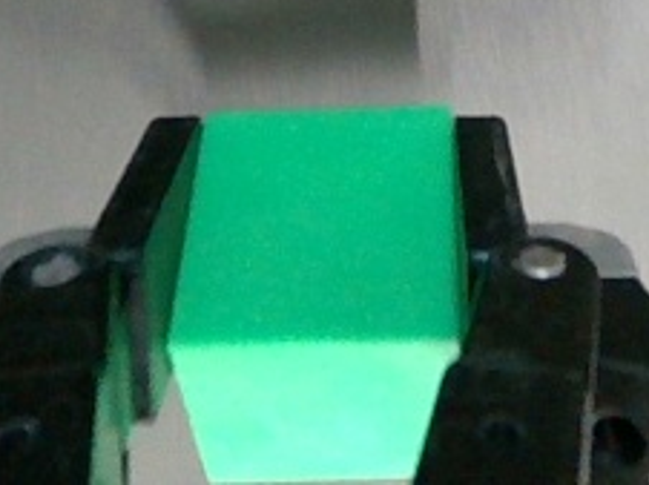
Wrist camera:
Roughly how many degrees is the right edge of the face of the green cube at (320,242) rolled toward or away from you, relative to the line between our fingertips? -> 2° away
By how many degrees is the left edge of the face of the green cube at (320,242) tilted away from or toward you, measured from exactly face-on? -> 2° away
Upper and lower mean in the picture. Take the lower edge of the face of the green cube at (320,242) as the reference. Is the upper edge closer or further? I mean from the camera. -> further
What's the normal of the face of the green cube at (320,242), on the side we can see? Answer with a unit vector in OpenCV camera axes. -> x=-0.03, y=-0.58, z=-0.81
